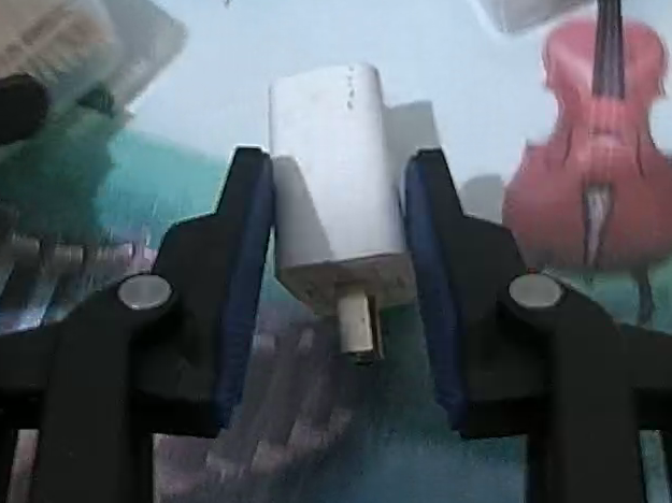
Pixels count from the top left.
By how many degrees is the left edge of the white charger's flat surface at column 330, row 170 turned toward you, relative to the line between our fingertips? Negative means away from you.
-13
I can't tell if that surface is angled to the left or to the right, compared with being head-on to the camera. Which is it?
To the left.
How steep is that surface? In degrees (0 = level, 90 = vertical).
1 degree.
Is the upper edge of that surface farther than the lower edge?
Yes.
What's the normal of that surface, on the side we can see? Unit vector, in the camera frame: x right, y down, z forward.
x=-0.22, y=-0.31, z=-0.92
